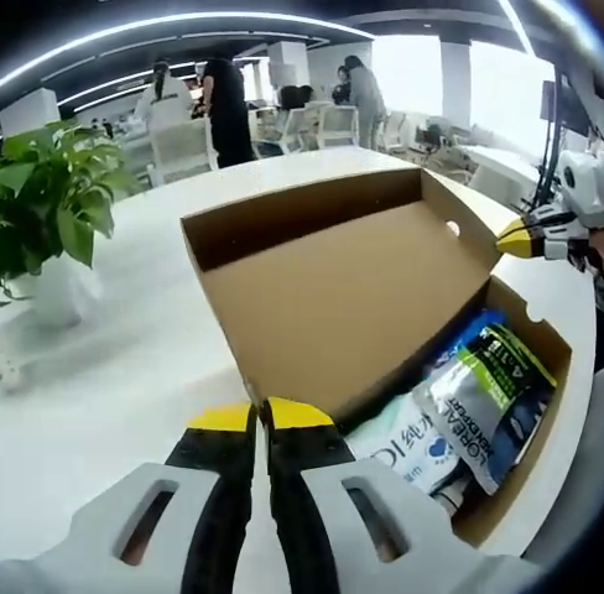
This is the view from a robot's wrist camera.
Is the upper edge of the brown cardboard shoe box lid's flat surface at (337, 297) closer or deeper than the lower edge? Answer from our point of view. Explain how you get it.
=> Normal (right, down, forward): (0.17, -0.48, -0.86)
Result: deeper
